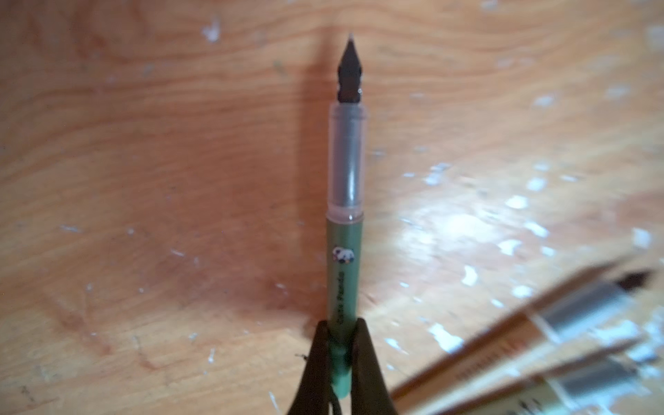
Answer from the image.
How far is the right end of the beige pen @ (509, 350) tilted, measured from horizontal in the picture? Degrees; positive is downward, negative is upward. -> -28
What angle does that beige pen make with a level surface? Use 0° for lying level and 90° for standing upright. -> 1°
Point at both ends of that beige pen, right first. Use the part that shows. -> (651, 273) and (396, 410)
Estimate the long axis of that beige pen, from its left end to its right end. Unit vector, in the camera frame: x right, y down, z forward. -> (0.73, -0.61, -0.29)
